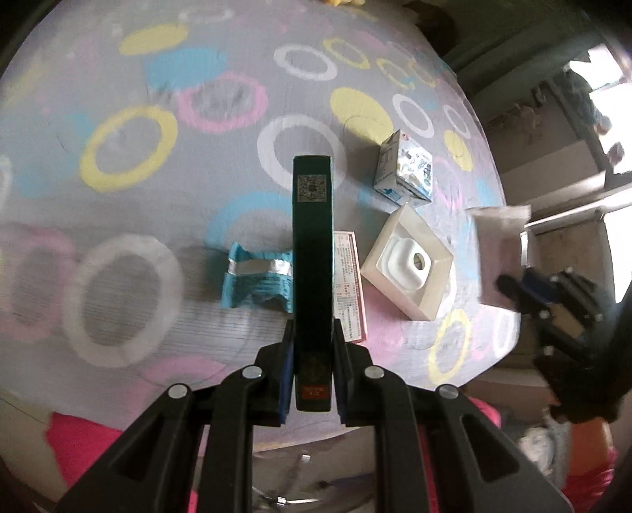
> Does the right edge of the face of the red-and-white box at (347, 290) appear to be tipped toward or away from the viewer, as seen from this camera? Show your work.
Normal (right, down, forward): x=0.40, y=-0.26, z=-0.88
Result: away from the viewer
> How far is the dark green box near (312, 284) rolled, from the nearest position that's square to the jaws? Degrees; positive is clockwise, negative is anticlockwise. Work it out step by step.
Ends: upper (311, 155); lower (313, 412)
Axis, lower to upper (right, down, forward): x=0.00, y=-1.00, z=-0.03
Fingers: x=-0.02, y=-0.23, z=0.97
Result: -1
